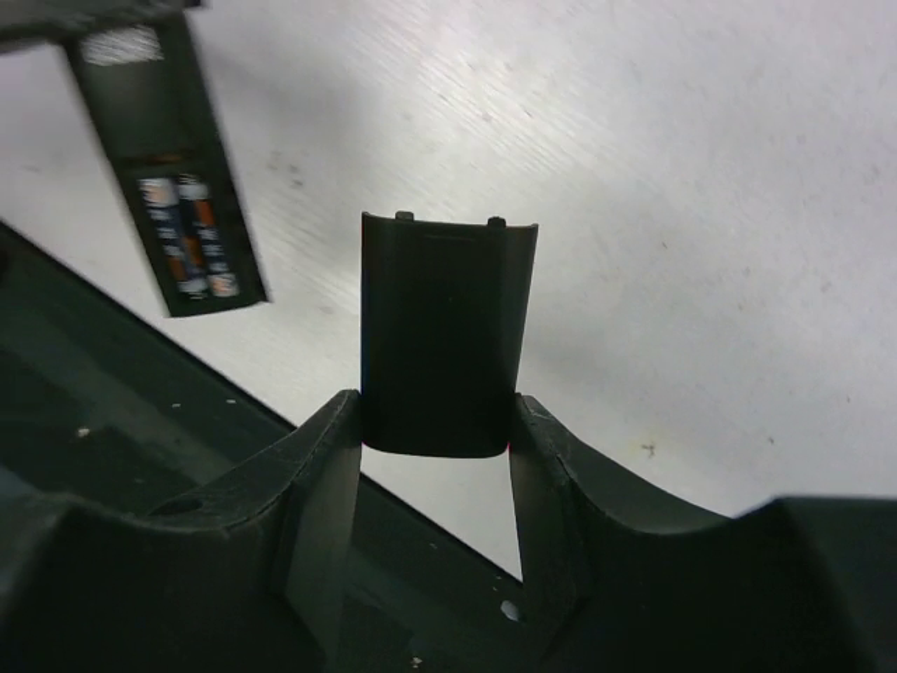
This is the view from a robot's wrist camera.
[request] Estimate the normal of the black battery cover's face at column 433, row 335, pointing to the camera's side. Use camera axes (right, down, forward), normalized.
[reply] x=-0.09, y=0.32, z=-0.94
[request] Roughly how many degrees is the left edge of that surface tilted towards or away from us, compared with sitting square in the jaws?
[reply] 6 degrees away.
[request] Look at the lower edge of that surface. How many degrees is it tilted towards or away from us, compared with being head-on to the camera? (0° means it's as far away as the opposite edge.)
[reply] 19 degrees away.
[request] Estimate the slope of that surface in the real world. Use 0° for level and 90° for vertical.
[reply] 7 degrees.
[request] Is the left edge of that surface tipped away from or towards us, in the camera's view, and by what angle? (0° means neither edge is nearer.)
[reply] 7 degrees away.
